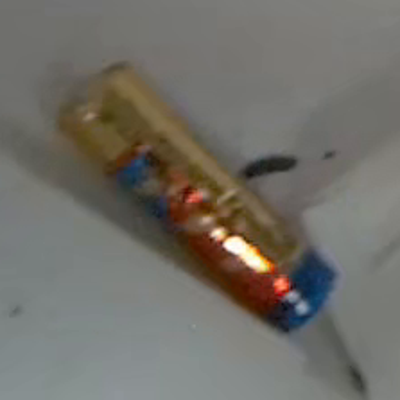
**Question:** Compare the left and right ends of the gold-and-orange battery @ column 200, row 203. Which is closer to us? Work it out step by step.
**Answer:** Ends: left column 84, row 87; right column 314, row 315
Axis, right to left (right, down, forward): (-0.69, -0.70, -0.18)
Result: Left

